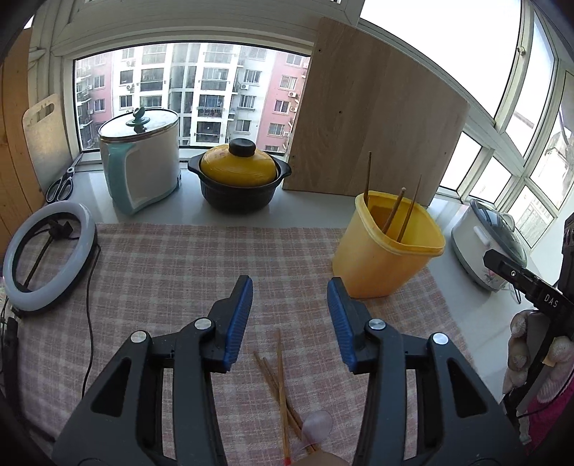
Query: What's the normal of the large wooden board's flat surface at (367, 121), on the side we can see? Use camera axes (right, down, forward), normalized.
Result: (0.23, 0.63, -0.74)
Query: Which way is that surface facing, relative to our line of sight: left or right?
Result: Right
